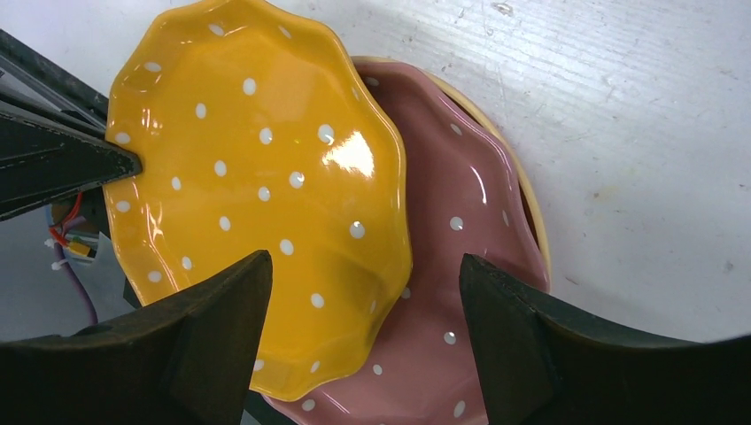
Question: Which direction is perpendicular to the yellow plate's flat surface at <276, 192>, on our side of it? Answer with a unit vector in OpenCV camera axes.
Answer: x=-0.44, y=0.18, z=-0.88

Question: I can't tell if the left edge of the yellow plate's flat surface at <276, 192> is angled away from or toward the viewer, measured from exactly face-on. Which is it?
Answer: Away.

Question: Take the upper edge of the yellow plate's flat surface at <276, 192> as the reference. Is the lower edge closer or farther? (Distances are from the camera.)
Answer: Farther.

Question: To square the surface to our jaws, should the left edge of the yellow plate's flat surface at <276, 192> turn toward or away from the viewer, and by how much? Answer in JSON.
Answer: {"turn": "toward", "degrees": 27}

